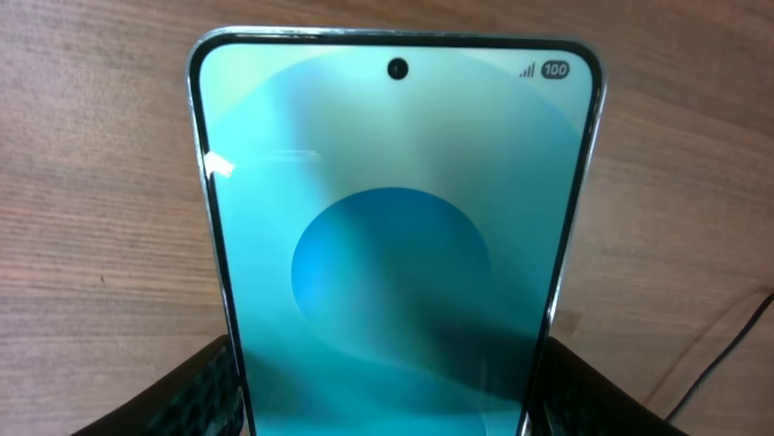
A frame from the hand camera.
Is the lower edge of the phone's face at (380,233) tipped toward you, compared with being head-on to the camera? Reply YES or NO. NO
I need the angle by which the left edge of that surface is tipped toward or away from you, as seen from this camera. 0°
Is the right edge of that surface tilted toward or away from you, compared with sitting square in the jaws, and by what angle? 1° away from me
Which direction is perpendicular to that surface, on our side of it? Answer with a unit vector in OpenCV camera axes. (0.01, 0.36, -0.93)
